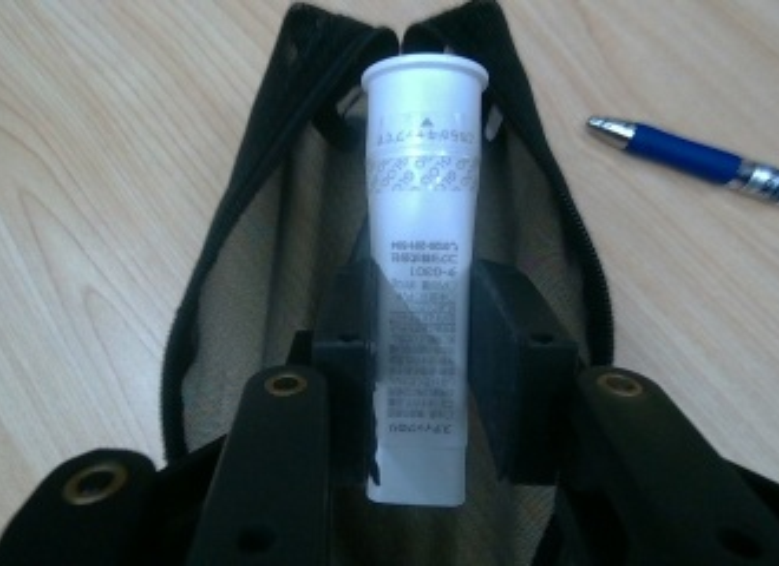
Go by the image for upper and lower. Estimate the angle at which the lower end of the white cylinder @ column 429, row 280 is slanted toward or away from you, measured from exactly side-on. away by 2°
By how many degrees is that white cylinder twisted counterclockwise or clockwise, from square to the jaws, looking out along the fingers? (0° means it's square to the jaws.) CCW by 1°
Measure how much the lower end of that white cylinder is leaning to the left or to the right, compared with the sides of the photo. 0°
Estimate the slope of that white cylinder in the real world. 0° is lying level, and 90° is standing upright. 16°
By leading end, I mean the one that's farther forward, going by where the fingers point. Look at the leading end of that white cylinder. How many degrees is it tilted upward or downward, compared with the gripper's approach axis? up by 75°
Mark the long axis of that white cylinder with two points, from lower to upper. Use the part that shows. column 430, row 504 and column 427, row 54
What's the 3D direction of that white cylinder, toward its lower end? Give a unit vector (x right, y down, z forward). (0.01, 1.00, 0.04)
